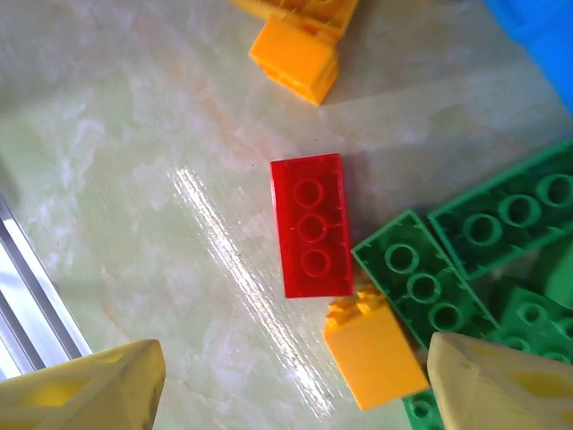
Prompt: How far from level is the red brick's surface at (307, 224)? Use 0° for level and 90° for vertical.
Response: 3 degrees

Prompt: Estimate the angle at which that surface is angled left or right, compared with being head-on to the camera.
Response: Left by 6 degrees

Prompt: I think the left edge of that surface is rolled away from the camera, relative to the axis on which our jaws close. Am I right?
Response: Yes

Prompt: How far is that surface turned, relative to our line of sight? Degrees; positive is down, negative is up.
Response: 6

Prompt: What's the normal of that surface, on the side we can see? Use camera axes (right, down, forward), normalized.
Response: (-0.17, 0.09, -0.98)

